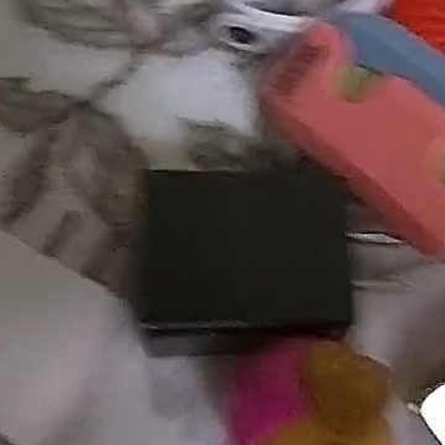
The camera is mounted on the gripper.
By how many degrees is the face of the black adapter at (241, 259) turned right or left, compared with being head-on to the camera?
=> 7 degrees right
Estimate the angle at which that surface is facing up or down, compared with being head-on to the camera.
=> 18 degrees up
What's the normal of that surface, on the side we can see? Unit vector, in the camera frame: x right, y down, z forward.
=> x=0.09, y=-0.35, z=-0.93
